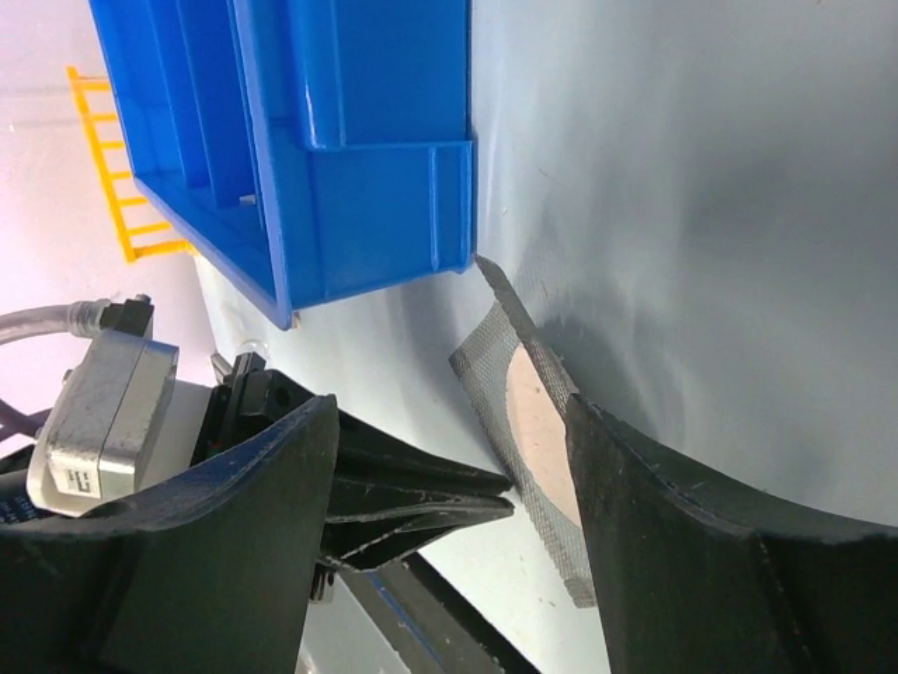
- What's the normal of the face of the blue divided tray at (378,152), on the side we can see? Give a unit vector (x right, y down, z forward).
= [0.63, 0.40, -0.67]
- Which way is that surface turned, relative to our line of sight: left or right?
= Right
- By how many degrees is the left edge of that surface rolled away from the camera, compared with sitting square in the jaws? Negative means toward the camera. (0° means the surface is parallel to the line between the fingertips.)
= -40
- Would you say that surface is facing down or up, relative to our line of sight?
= Down
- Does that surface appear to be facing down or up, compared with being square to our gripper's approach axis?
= Up
